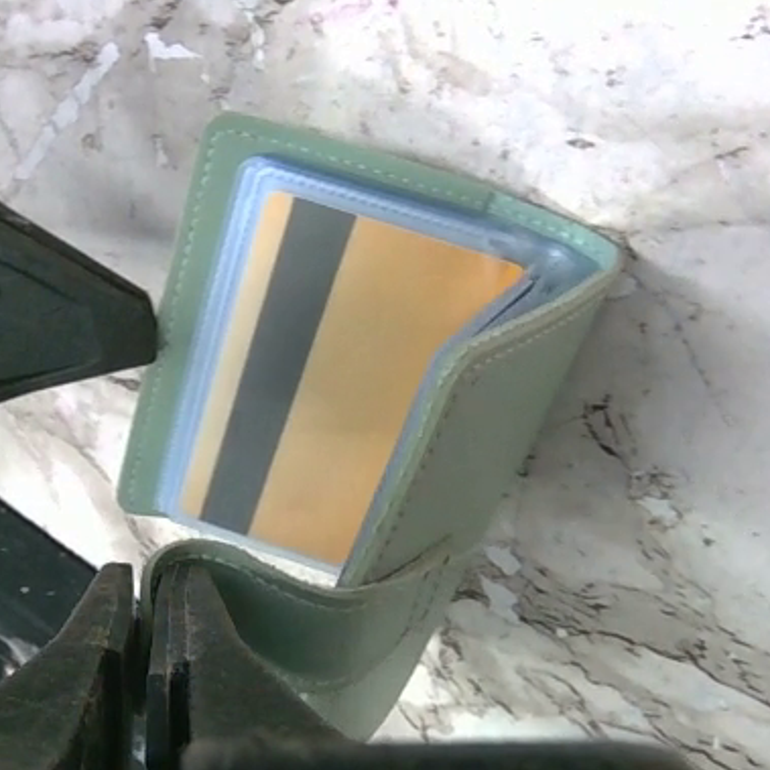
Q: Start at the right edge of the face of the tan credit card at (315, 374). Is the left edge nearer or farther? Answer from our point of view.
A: farther
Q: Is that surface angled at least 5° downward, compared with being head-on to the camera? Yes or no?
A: yes
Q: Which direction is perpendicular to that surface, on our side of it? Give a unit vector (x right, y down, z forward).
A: x=-0.24, y=0.25, z=-0.94
